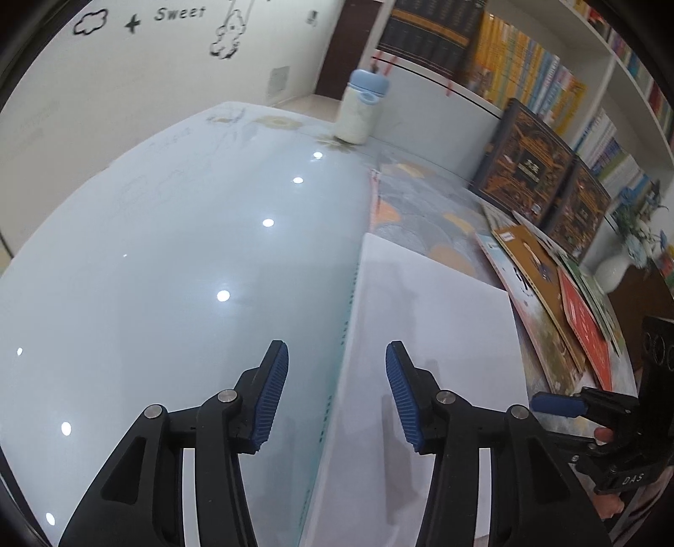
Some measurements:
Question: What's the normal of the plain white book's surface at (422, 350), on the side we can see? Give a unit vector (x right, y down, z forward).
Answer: [0.28, -0.61, -0.74]

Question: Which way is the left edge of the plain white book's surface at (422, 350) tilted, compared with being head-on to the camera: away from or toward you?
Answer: toward me

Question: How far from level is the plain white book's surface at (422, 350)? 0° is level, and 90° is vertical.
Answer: 2 degrees

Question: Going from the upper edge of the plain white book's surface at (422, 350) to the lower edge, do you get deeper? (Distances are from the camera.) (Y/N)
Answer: N

